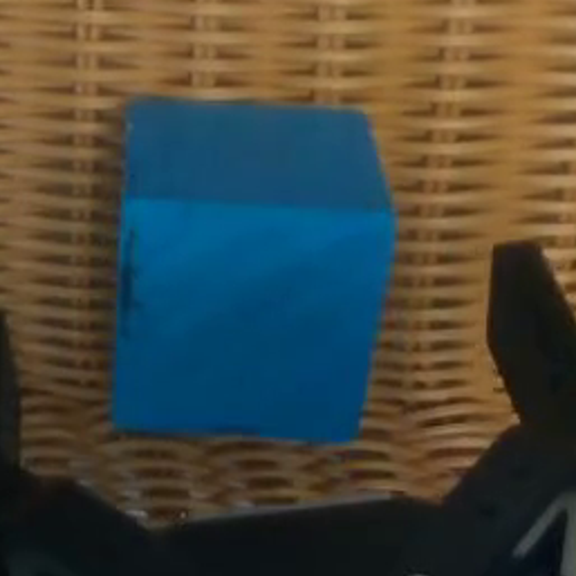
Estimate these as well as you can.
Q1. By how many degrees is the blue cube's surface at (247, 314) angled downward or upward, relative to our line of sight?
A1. 25 degrees down

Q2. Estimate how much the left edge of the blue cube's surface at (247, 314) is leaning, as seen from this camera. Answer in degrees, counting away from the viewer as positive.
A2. -4

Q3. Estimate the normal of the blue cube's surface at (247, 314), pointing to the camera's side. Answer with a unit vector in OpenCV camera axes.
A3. (0.08, 0.40, -0.91)

